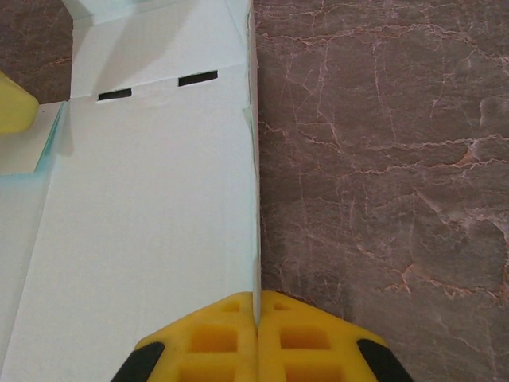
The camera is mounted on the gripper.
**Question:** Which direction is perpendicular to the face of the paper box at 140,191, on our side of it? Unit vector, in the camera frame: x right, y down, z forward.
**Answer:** x=-0.20, y=-0.30, z=-0.93

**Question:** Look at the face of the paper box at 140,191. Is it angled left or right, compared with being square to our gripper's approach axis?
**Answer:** Left

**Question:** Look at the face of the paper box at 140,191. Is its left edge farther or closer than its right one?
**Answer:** Farther

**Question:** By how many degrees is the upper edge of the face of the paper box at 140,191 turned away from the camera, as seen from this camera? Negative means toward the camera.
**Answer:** 20

